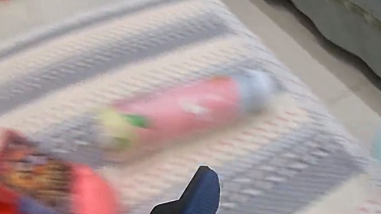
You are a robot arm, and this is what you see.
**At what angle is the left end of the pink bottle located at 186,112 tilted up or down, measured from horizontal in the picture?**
16 deg down

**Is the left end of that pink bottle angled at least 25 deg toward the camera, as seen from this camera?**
no

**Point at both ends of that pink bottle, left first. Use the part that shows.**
98,138 and 275,86

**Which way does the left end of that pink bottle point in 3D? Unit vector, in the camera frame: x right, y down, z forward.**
x=-0.94, y=0.27, z=-0.23

